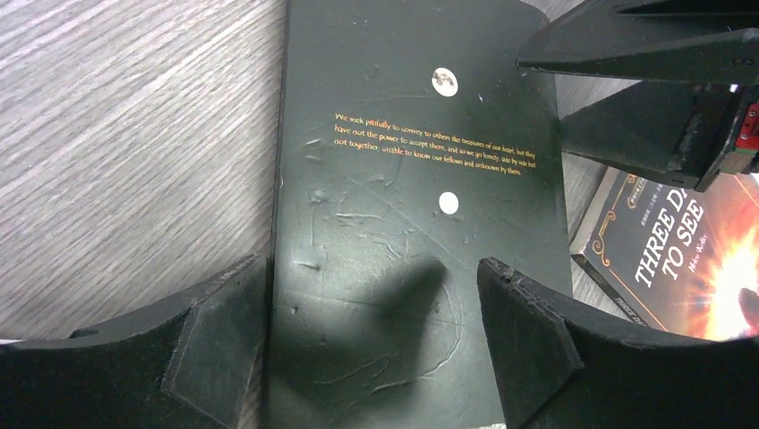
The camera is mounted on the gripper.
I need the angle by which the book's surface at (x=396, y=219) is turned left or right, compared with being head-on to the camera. 26° right.
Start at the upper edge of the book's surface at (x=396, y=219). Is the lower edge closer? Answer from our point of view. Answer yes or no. Yes.
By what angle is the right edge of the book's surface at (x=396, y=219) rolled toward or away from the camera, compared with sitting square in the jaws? 24° away.
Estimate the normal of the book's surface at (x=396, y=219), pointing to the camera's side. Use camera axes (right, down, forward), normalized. [0.40, -0.17, -0.90]
